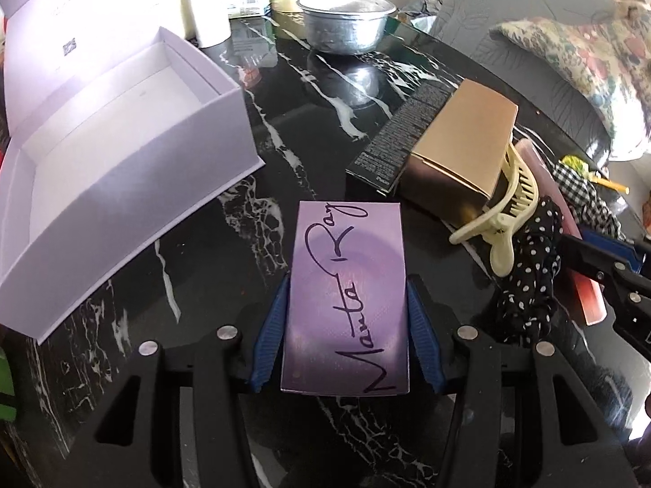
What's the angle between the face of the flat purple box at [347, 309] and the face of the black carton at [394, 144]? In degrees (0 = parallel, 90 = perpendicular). 2 degrees
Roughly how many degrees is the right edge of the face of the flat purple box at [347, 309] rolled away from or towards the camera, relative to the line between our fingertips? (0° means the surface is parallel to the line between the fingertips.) towards by 1 degree
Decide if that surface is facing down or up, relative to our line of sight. up
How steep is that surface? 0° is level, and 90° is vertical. 3 degrees
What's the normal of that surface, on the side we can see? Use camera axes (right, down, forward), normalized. [-0.06, -0.40, -0.92]
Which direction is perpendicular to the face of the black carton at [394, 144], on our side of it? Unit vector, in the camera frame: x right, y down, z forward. [-0.04, -0.43, -0.90]
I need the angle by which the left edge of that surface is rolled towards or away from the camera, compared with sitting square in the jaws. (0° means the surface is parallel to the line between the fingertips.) 0 degrees
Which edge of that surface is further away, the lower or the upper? upper
